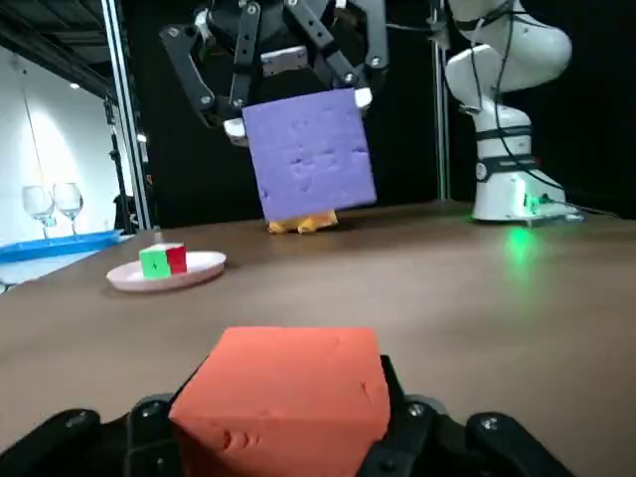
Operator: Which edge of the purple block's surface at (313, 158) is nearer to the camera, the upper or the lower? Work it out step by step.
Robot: Normal (right, down, forward): x=-0.01, y=-0.22, z=-0.97
Result: the lower edge
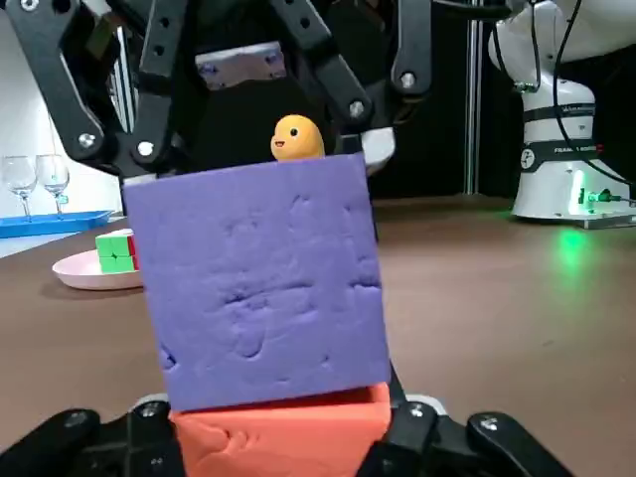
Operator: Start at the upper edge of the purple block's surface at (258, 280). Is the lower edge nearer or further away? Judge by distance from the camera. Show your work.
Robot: Normal (right, down, forward): x=0.00, y=0.09, z=-1.00
Result: further away
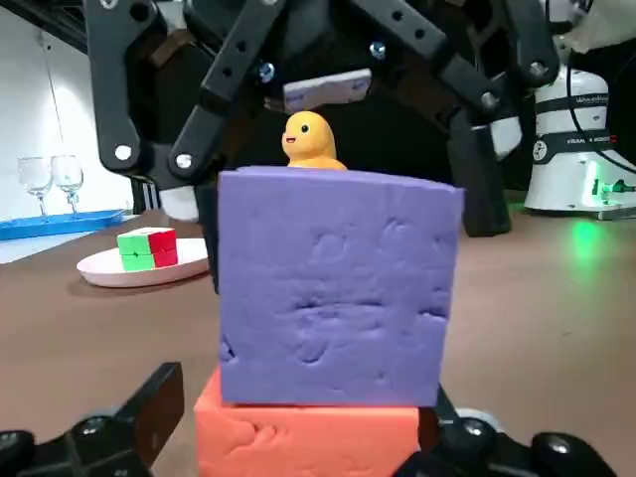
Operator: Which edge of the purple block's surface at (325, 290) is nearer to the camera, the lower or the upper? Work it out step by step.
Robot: Normal (right, down, forward): x=0.06, y=0.20, z=-0.98
Result: the upper edge
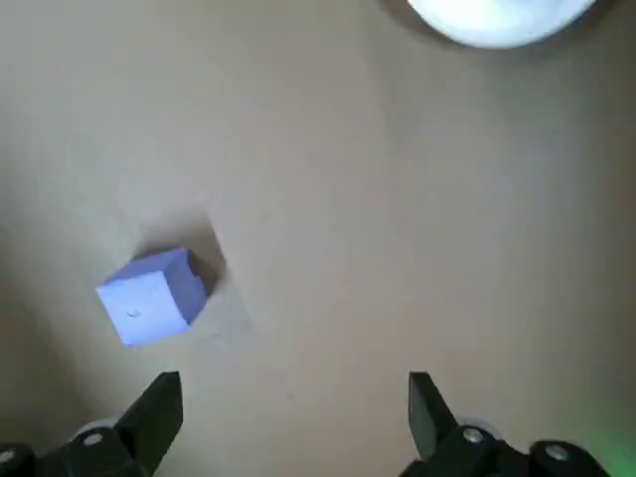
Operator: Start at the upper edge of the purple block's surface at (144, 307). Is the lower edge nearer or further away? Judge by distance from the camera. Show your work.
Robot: Normal (right, down, forward): x=0.03, y=0.31, z=-0.95
Result: further away
